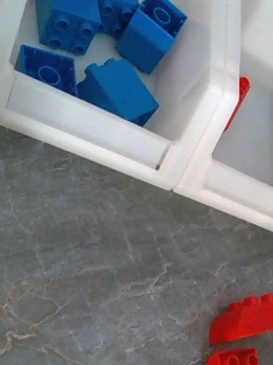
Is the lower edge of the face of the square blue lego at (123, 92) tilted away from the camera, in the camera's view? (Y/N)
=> N
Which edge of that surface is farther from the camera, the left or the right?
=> the right edge
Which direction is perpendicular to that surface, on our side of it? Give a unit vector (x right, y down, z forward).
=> x=0.43, y=-0.43, z=-0.79
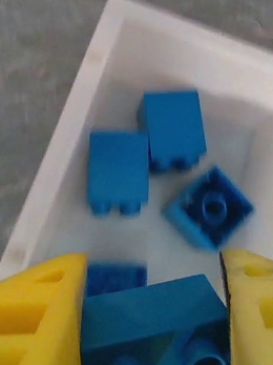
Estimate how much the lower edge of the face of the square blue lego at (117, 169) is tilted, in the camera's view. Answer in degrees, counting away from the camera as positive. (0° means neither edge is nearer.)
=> -9
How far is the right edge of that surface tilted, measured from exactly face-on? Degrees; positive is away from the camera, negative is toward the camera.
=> 4
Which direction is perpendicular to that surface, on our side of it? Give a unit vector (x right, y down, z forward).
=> x=0.11, y=-0.13, z=-0.98
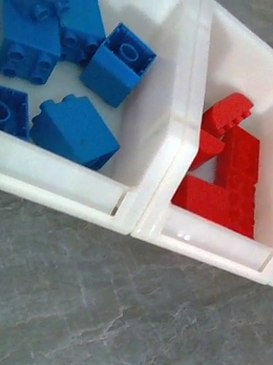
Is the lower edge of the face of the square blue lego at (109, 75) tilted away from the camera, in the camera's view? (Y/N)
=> Y
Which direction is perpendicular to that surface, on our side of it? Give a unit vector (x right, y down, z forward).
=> x=-0.39, y=0.69, z=-0.61
